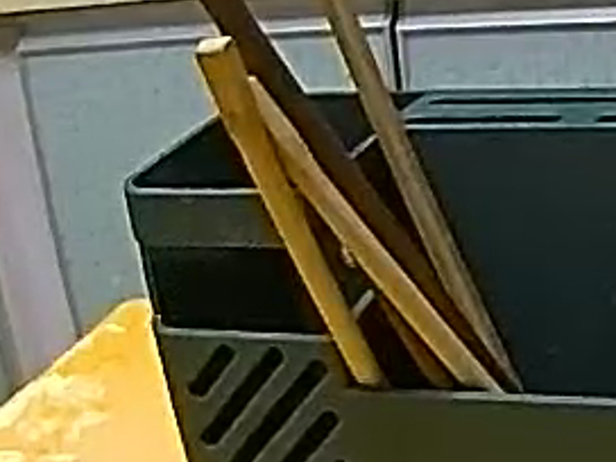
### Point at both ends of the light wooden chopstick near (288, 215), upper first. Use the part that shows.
(206, 37) and (375, 391)

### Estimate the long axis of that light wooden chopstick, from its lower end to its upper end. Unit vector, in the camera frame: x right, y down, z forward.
[-0.37, -0.76, -0.53]

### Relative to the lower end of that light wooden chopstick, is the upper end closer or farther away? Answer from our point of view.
closer

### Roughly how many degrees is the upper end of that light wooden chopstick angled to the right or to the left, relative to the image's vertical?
left by 26 deg

